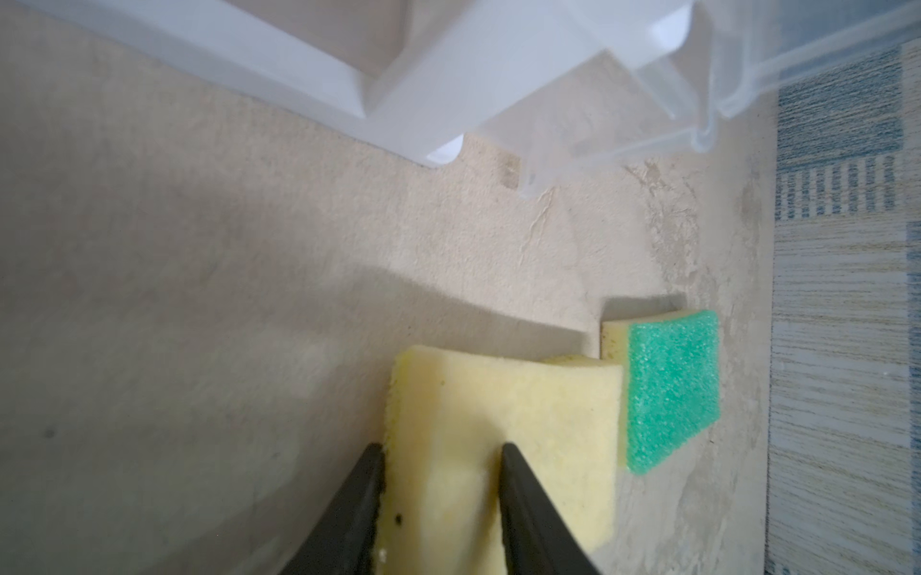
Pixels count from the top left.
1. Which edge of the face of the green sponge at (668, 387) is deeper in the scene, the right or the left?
right
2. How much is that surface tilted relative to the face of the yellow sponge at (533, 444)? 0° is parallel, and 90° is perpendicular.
3°
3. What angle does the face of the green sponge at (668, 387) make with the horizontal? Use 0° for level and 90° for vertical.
1°
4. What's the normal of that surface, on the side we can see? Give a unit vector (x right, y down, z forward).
[0.60, 0.00, -0.80]
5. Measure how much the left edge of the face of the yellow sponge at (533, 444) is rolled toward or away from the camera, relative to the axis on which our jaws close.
toward by 38°
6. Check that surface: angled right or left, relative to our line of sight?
right
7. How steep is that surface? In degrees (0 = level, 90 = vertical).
2°
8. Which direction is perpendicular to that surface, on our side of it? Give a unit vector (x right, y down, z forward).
[0.65, 0.00, -0.76]
